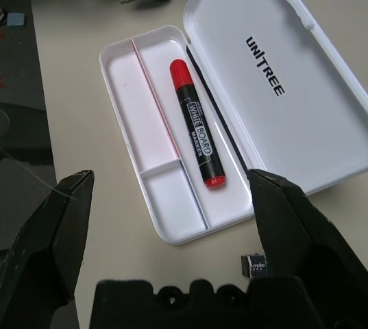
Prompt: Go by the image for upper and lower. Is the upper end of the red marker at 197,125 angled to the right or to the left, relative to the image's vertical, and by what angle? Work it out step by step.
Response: Ends: upper 176,59; lower 216,188
Result: 17° to the left

